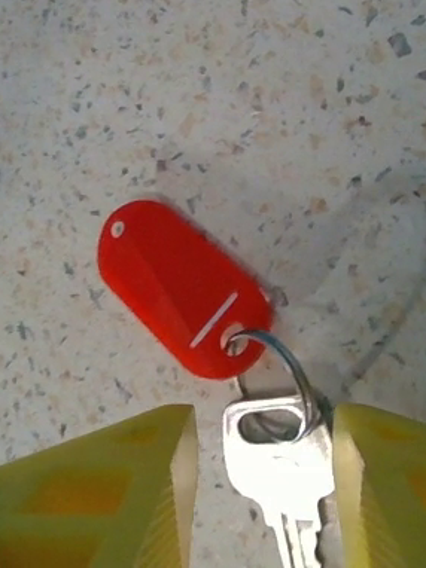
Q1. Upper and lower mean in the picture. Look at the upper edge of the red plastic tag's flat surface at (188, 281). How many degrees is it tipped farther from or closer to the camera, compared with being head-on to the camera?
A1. 13° farther

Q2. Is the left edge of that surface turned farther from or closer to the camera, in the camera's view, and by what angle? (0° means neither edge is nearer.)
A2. 27° farther

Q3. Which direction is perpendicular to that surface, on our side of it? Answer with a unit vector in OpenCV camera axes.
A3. [-0.40, -0.20, -0.89]

